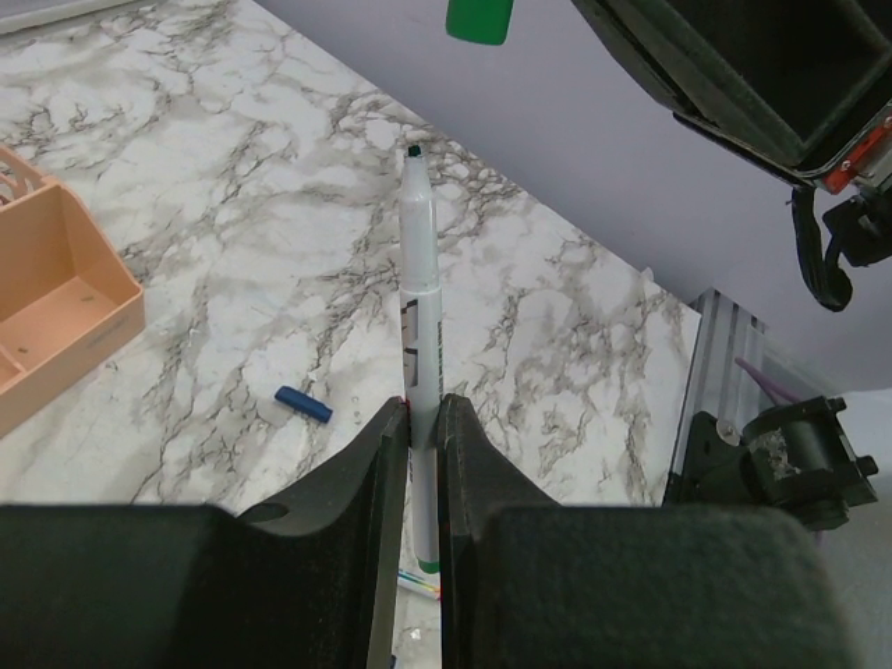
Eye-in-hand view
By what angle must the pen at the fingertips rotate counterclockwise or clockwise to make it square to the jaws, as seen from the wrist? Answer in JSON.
{"turn": "none", "degrees": 0}

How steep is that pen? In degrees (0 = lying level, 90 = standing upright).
54 deg.

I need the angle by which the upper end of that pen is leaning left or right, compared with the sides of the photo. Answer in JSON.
{"direction": "left", "degrees": 2}

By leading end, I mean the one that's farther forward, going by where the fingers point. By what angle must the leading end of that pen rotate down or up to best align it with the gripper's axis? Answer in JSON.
{"turn": "down", "degrees": 66}

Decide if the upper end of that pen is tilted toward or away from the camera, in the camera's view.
Toward.

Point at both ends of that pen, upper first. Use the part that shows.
column 415, row 145 and column 427, row 572

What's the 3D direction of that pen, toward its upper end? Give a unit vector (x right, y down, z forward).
x=0.00, y=-0.90, z=-0.43

